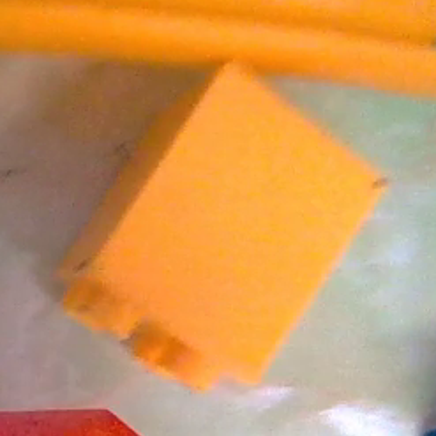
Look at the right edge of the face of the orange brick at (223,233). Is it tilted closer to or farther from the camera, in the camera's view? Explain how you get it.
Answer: Normal (right, down, forward): x=0.38, y=-0.08, z=-0.92
Result: farther
